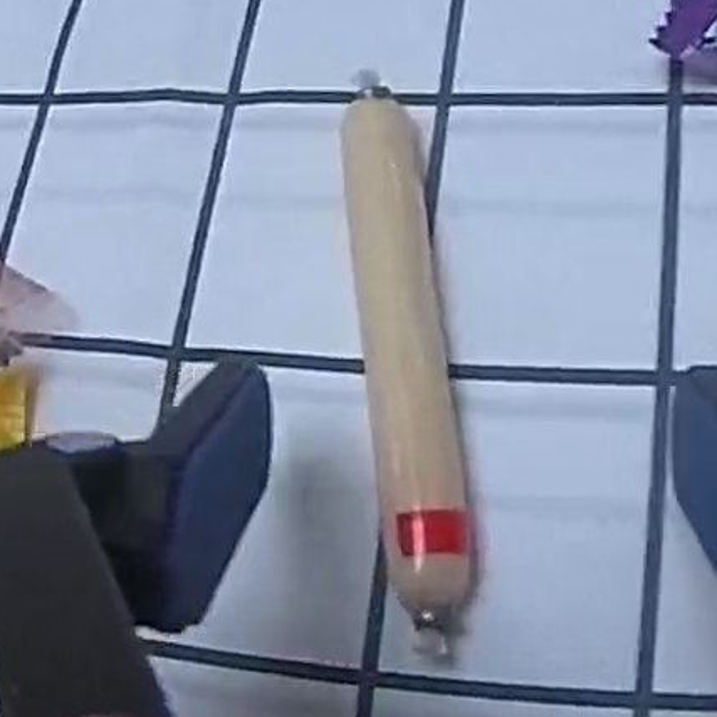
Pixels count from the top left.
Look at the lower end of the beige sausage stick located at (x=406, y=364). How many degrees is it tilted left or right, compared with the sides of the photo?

7 degrees right

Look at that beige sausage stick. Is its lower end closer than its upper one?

Yes

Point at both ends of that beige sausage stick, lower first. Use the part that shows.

(x=442, y=655) and (x=373, y=70)

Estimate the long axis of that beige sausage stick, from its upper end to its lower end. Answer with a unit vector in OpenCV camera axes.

[0.09, 0.93, -0.35]

